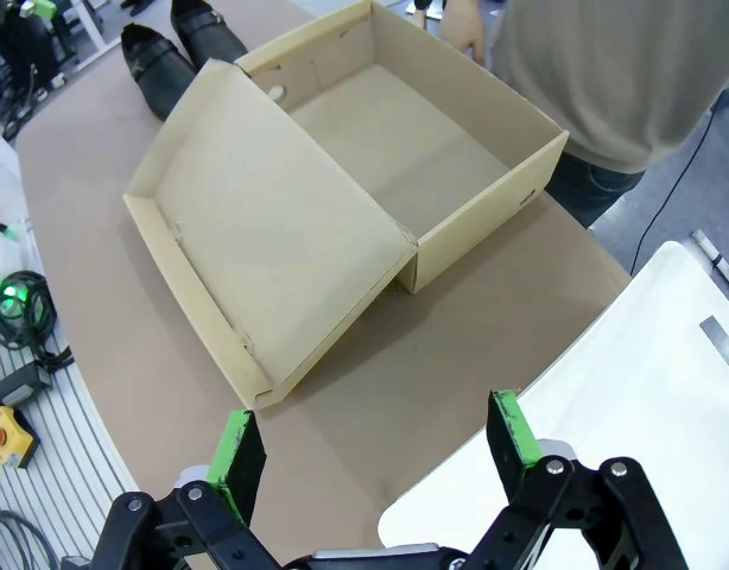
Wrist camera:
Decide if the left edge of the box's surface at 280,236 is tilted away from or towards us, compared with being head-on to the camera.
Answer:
Away.
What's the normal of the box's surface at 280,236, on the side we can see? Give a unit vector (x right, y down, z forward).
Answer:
(-0.51, 0.04, -0.86)
